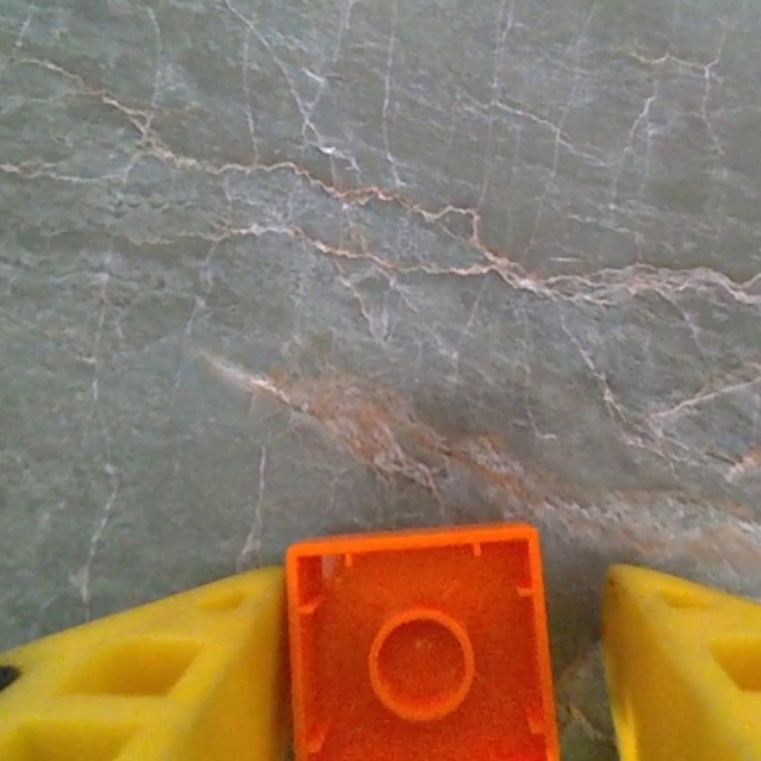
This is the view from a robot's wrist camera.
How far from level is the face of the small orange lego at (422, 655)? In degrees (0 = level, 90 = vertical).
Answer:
2°
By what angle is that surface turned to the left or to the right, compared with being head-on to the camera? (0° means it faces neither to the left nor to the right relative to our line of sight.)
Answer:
To the left by 4°
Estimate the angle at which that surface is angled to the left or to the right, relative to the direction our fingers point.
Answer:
To the left by 1°
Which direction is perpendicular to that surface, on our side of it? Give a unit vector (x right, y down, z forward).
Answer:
(-0.13, -0.09, -0.99)
